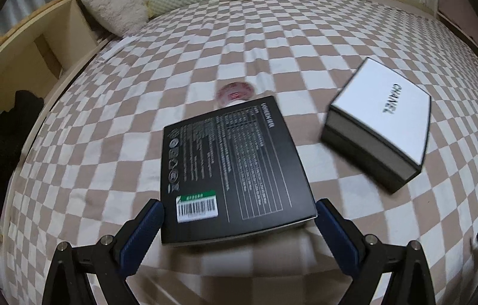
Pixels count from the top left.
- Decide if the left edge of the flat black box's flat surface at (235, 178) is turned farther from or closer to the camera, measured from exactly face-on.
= Farther
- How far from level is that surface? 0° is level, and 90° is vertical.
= 2 degrees
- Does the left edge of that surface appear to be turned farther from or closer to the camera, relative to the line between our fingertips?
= Farther
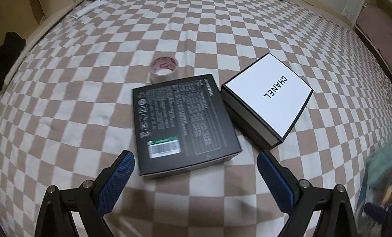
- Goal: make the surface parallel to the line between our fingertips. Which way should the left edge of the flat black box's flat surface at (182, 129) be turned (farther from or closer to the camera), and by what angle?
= Turn it 1 degree farther from the camera
